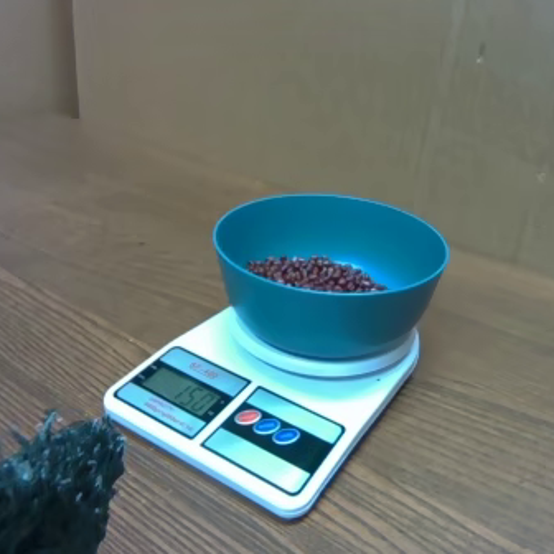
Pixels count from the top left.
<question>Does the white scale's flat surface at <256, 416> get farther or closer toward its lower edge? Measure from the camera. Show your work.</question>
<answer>Normal (right, down, forward): (-0.01, -0.84, -0.55)
Result: Closer.</answer>
